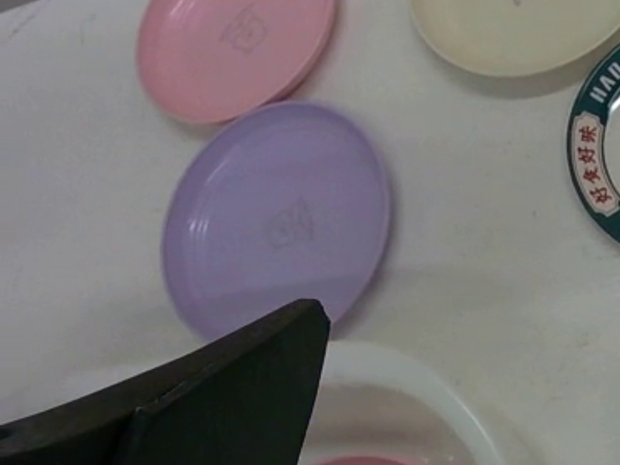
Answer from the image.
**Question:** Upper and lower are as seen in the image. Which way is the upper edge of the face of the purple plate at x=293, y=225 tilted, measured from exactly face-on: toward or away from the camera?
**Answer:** Away

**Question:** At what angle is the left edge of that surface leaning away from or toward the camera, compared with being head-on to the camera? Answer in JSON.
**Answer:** {"direction": "away", "degrees": 35}

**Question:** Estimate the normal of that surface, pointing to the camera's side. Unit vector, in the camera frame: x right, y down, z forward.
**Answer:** [-0.54, -0.24, -0.81]

